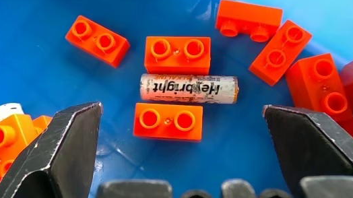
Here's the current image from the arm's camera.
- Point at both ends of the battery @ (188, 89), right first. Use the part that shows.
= (238, 91) and (139, 87)
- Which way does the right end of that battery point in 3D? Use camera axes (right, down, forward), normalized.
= x=1.00, y=0.05, z=-0.02
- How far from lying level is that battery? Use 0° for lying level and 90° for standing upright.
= 3 degrees
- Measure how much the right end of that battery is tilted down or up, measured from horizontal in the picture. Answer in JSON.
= {"direction": "down", "degrees": 3}
